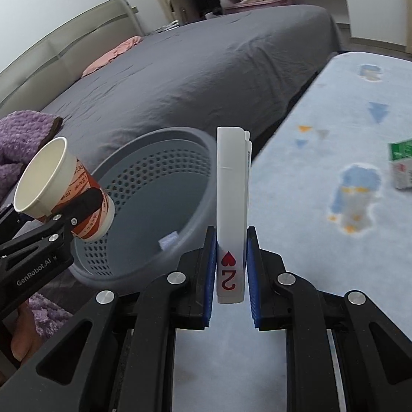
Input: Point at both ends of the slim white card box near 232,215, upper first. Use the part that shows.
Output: 233,127 and 230,304
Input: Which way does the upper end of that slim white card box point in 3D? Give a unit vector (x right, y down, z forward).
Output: [0.00, -0.99, -0.16]
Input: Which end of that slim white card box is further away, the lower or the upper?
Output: The lower end
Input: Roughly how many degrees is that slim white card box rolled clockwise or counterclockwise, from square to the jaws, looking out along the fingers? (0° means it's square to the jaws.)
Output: Clockwise by 1 degree
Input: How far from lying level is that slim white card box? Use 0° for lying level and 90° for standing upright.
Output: 42 degrees
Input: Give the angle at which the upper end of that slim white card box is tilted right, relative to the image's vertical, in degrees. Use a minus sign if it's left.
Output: 1
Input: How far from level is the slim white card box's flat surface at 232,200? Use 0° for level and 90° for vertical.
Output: 47 degrees
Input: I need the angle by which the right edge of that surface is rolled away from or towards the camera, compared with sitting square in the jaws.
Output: Away from the camera by 3 degrees
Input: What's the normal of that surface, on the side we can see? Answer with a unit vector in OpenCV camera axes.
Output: [-0.05, 0.15, -0.99]
